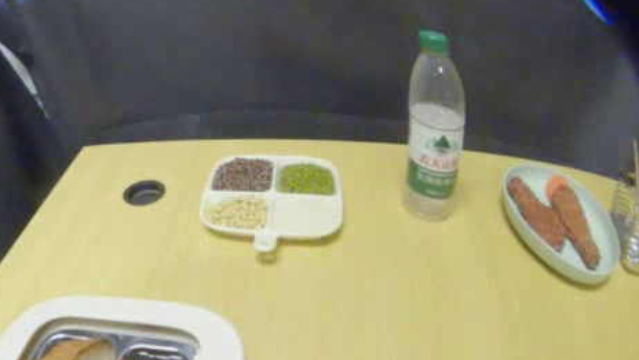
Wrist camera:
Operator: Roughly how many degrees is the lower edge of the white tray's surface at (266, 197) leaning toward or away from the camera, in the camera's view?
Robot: 54° toward the camera
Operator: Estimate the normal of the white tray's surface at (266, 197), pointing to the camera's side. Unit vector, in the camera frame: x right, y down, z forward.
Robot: x=0.03, y=-0.84, z=-0.55
